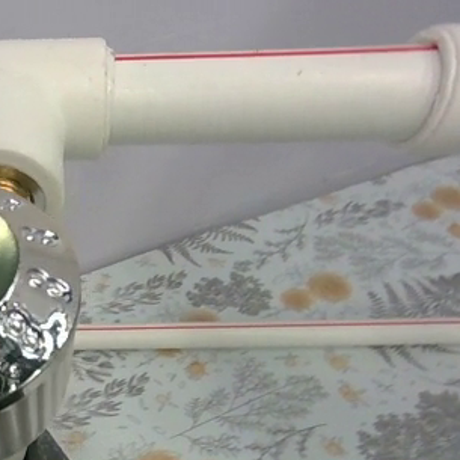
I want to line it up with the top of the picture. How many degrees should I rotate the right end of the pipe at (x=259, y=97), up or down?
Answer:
Turn it 2° down
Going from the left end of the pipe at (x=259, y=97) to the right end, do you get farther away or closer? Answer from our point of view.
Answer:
Farther away
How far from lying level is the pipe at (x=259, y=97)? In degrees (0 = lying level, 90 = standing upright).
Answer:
0°
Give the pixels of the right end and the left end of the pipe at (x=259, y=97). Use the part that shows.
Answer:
(x=438, y=89) and (x=111, y=102)
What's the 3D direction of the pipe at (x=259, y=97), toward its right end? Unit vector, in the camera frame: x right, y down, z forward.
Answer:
[0.96, 0.02, 0.29]
